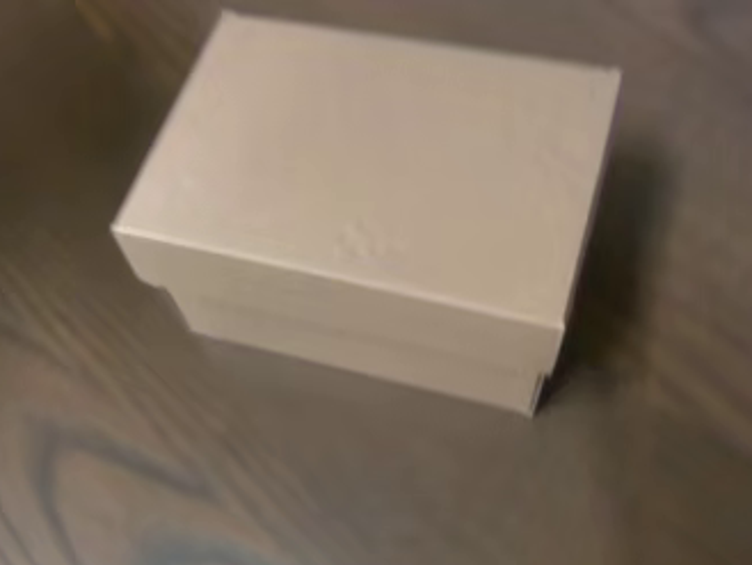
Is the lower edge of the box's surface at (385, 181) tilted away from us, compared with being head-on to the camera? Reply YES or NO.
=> NO
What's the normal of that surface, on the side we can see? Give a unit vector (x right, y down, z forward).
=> [-0.09, -0.53, -0.84]
